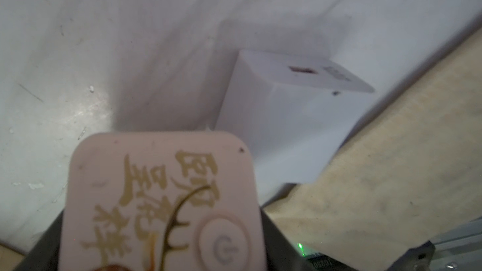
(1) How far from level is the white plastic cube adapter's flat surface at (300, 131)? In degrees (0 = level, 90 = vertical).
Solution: 2 deg
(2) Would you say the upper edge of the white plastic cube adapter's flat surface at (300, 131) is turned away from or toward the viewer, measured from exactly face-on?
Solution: Toward the viewer
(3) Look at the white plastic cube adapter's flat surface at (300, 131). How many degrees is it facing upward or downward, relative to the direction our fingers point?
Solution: Downward by 2 deg
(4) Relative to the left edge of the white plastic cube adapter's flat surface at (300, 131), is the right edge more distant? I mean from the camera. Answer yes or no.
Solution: Yes
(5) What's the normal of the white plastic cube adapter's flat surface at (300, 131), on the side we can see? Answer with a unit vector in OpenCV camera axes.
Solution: (0.34, 0.66, -0.67)
